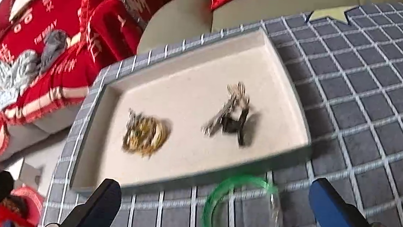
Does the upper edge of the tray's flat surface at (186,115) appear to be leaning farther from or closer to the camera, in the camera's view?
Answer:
Farther.
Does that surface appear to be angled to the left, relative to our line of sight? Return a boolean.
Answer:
True
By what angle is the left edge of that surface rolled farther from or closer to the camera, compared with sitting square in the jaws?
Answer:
19 deg farther.
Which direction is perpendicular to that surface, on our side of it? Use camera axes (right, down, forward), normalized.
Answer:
x=-0.37, y=-0.62, z=-0.70
